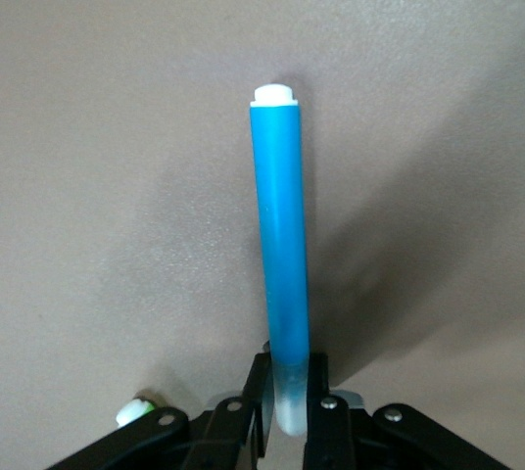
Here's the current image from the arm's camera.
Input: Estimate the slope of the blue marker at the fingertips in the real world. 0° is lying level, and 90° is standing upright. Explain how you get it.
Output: Ends: upper <274, 84>; lower <294, 435>
Axis, lower to upper (right, down, forward): (-0.07, -0.93, -0.35)
Up: (-0.24, 0.31, -0.92)
Result: 2°
